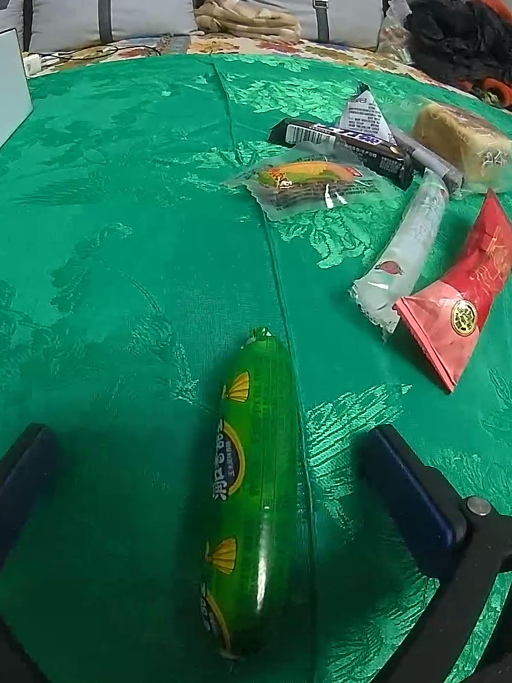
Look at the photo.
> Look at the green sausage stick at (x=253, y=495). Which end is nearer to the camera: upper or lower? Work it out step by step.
Ends: upper (x=264, y=328); lower (x=233, y=658)
Axis, lower to upper (right, down, forward): x=0.05, y=-0.83, z=0.55
Result: the lower end
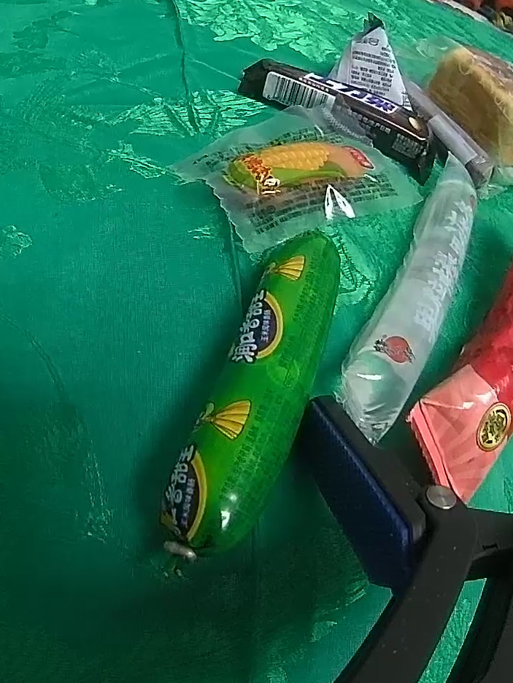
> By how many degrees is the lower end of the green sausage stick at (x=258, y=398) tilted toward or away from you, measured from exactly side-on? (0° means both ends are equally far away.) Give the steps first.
Ends: lower (x=185, y=560); upper (x=313, y=228)
Axis, upper to lower (right, down, forward): x=-0.30, y=0.79, z=-0.54
Result: 31° toward me
